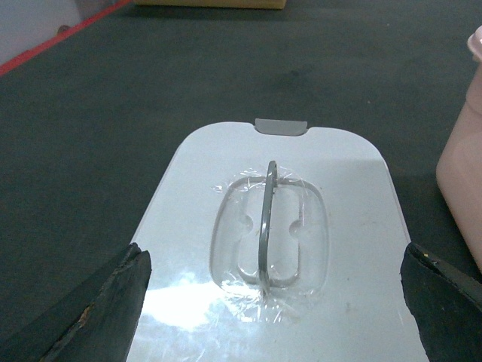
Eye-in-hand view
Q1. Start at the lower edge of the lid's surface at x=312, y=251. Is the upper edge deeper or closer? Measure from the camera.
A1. Deeper.

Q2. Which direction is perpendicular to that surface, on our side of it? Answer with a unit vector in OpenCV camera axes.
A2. x=-0.05, y=-0.73, z=-0.68

